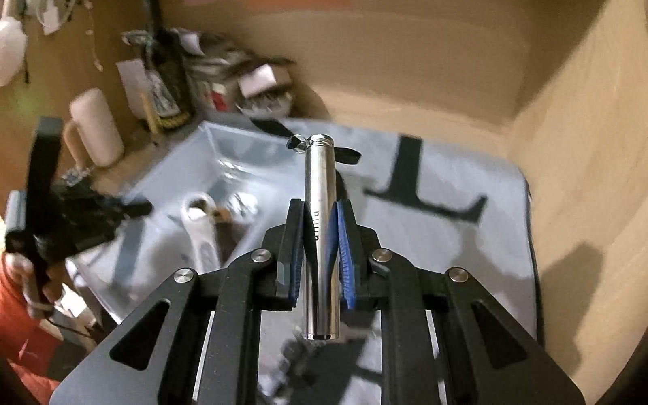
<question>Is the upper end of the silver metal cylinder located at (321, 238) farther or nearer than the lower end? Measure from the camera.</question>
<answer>farther</answer>
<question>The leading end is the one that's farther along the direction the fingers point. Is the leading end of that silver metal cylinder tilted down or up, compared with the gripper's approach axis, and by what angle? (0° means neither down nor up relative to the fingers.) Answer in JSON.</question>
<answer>{"direction": "up", "degrees": 42}</answer>
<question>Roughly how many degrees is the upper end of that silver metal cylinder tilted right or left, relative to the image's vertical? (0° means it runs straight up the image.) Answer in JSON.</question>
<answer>{"direction": "left", "degrees": 1}</answer>
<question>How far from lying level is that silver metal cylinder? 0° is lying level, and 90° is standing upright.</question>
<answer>19°</answer>
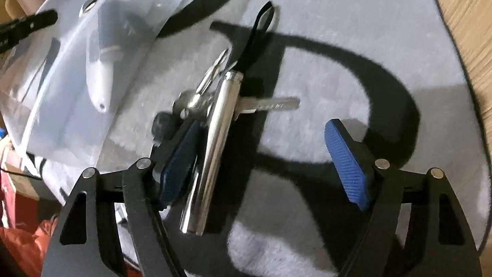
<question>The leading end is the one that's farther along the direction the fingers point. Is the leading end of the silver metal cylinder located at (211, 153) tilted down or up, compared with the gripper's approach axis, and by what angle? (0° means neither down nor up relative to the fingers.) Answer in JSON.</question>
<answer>{"direction": "up", "degrees": 44}</answer>
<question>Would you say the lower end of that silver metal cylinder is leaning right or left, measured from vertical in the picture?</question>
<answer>left</answer>
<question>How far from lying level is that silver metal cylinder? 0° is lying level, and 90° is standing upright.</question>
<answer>1°</answer>
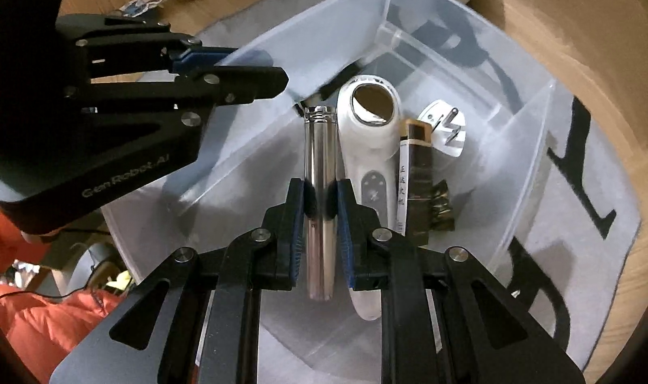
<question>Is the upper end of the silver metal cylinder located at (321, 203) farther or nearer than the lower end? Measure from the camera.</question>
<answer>nearer</answer>
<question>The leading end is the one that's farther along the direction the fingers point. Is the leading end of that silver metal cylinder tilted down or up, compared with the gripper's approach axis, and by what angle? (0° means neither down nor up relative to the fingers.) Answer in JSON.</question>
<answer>{"direction": "up", "degrees": 68}</answer>
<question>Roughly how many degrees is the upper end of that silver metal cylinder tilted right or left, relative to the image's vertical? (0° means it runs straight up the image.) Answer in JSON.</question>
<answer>{"direction": "left", "degrees": 1}</answer>
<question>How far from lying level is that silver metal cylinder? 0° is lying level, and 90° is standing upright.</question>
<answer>23°</answer>
